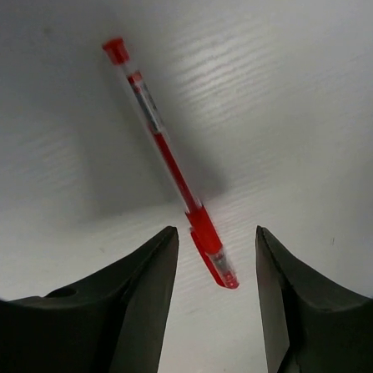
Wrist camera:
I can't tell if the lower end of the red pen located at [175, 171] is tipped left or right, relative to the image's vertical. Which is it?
Right
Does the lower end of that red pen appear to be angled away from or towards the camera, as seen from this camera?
Away
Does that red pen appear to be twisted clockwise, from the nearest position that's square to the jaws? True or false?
False
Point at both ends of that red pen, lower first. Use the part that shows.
[229, 291] and [116, 37]
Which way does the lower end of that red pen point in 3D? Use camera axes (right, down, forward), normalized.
(0.35, 0.80, 0.49)
